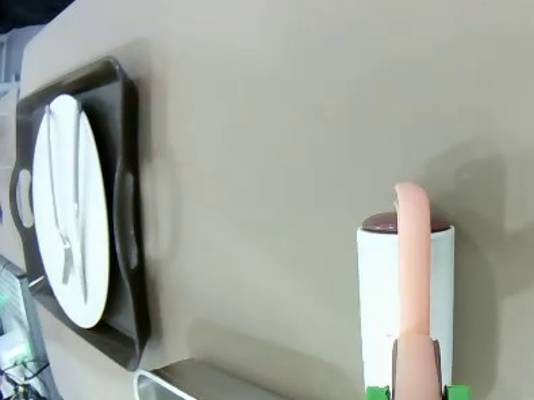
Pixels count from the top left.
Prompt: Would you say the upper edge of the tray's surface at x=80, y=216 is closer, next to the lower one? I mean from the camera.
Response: yes

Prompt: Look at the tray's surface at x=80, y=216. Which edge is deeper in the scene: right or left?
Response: left

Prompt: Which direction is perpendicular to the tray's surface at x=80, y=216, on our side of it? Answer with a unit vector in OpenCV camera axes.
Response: x=-0.74, y=0.14, z=-0.66

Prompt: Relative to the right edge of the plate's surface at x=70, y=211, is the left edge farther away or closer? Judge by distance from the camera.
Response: farther away

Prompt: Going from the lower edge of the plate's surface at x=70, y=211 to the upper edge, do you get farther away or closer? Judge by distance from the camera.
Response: closer

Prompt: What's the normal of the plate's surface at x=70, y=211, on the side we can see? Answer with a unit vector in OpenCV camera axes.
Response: x=-0.74, y=0.14, z=-0.66

